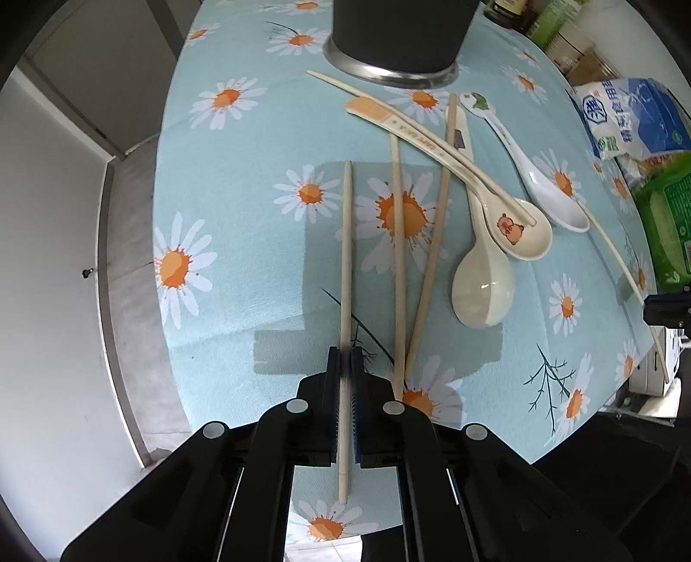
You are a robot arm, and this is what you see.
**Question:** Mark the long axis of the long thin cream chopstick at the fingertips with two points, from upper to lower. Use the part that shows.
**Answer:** (347, 161) and (343, 504)

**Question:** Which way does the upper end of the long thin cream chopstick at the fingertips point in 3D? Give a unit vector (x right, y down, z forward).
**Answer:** (0.01, -0.99, 0.15)

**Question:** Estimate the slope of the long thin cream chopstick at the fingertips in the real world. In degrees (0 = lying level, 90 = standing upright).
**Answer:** 0°

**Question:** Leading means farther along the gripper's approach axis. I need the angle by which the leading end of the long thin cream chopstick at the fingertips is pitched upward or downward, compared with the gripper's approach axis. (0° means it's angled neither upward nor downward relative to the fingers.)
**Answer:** 68° upward

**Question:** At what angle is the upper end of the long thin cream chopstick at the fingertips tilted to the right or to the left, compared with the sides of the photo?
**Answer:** 1° to the right

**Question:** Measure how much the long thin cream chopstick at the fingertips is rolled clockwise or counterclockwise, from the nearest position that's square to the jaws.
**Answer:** 0°

